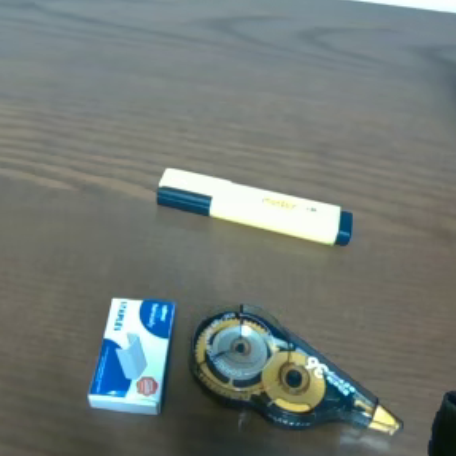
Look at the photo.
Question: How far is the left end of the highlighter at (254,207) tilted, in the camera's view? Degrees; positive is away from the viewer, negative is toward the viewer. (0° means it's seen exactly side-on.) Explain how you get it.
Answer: Ends: left (158,184); right (352,230)
Axis, right to left (right, down, forward): [-0.97, -0.23, 0.06]
Result: 1

